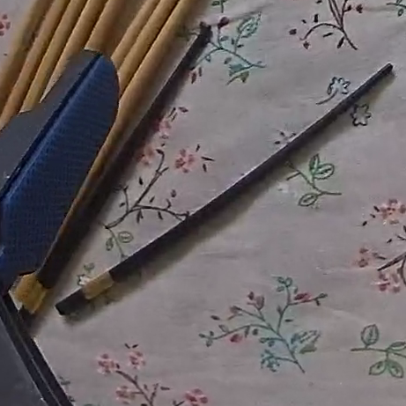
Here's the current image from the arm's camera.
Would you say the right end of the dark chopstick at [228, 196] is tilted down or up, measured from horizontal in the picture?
Up.
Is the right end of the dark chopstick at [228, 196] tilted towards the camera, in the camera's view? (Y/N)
Y
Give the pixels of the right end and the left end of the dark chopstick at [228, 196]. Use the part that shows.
[391, 64] and [57, 311]
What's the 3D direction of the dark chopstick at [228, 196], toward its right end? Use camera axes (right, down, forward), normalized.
[0.74, -0.58, -0.34]
